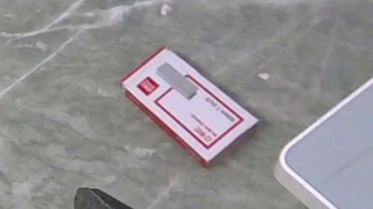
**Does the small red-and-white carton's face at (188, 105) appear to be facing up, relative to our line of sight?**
yes

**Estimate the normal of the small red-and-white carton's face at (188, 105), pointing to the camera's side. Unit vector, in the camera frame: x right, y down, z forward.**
(0.00, -0.42, -0.91)

